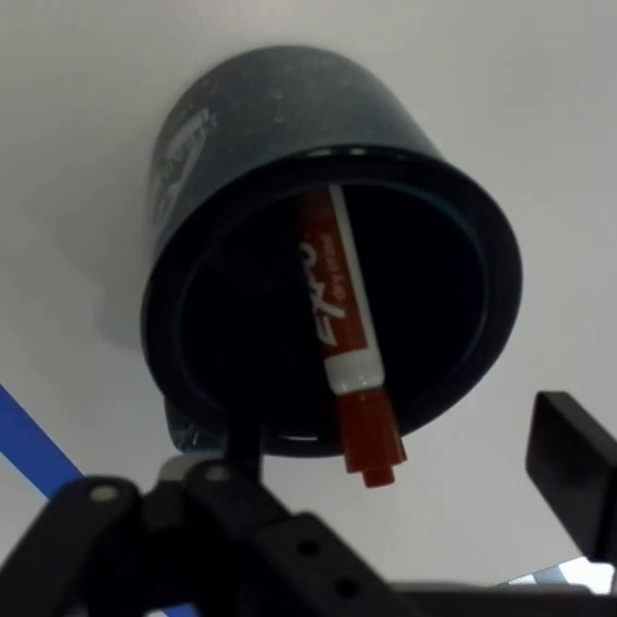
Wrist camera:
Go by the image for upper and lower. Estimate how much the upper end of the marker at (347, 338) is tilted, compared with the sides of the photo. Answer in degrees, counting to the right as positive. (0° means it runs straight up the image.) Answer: -12
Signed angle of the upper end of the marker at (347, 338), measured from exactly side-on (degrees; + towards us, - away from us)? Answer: -3
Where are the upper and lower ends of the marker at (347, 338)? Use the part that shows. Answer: (317, 189) and (378, 486)
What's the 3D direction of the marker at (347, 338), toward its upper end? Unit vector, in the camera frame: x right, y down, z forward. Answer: x=-0.20, y=-0.97, z=0.10
